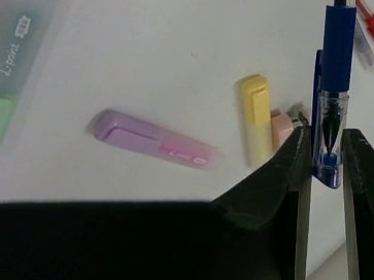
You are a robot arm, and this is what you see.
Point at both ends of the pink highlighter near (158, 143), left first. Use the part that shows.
(95, 123) and (216, 161)
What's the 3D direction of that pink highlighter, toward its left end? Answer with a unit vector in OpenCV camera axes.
x=-0.72, y=-0.27, z=-0.64
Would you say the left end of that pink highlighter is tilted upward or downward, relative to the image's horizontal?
up
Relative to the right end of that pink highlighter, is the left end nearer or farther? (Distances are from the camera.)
nearer
